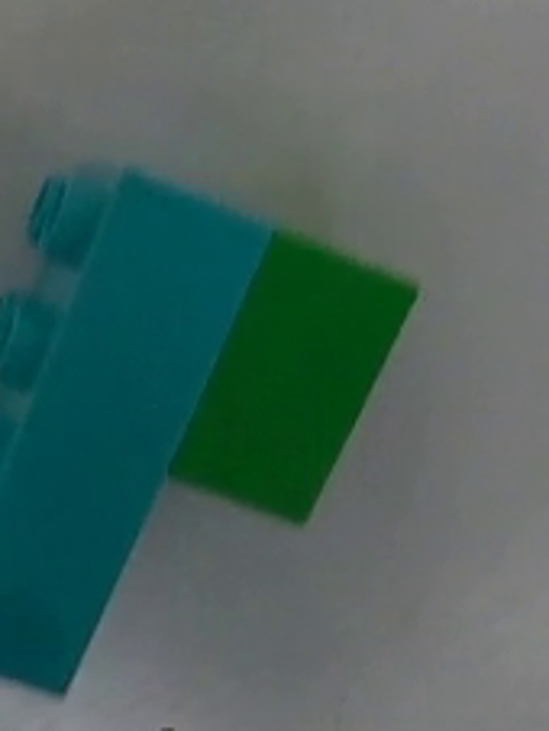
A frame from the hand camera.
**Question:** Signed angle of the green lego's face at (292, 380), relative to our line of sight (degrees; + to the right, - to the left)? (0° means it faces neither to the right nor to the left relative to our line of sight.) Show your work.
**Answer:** Normal (right, down, forward): x=0.26, y=0.17, z=-0.95
Result: 16

